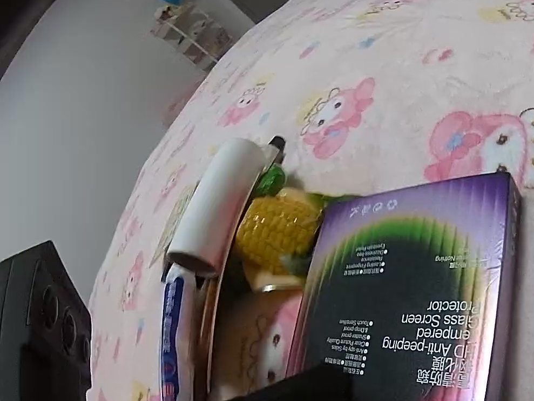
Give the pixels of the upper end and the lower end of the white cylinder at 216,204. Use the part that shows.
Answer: 249,140 and 191,272
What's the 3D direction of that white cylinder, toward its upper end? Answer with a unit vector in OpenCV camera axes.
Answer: x=0.29, y=-0.80, z=0.53
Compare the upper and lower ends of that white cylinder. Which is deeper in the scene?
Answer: The upper end.
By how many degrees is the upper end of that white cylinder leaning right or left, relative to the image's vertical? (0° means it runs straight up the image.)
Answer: 24 degrees right.
